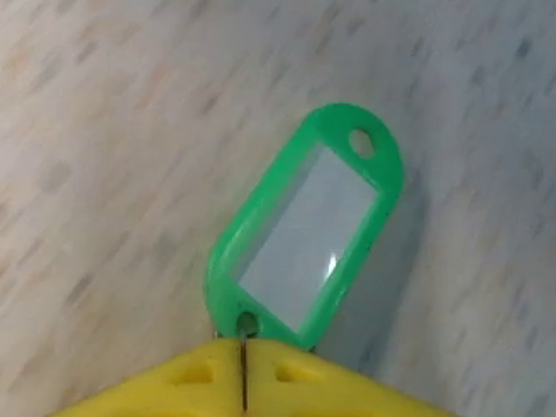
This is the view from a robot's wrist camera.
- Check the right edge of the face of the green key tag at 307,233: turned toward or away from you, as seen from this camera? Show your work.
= Normal (right, down, forward): [0.43, -0.09, -0.90]
Result: away
